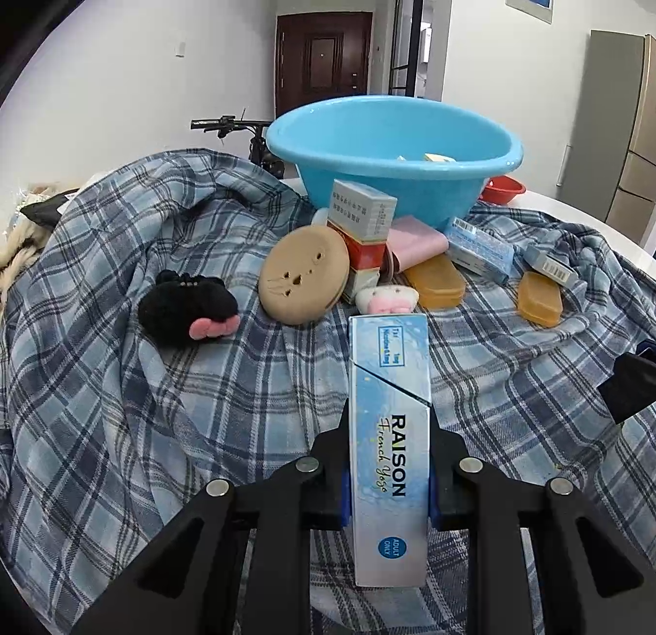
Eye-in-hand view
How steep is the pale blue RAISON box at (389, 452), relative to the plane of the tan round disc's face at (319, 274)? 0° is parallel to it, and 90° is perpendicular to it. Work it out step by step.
Ends: lower (387, 587); upper (391, 313)
Axis, upper to lower (right, down, forward): (-0.05, 0.98, -0.20)
Other normal: (-0.45, -0.26, -0.86)
Result: 3 deg
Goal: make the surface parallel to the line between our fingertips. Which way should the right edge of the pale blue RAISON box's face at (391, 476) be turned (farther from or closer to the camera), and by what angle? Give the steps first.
Normal (right, down, forward): (-0.15, -0.20, -0.97)
Line between the fingertips: (0.98, 0.00, -0.18)
Result: Turn it closer to the camera by 1 deg
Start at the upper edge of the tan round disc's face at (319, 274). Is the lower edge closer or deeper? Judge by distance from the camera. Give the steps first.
Normal (right, down, forward): (-0.45, -0.26, -0.86)
Result: Closer
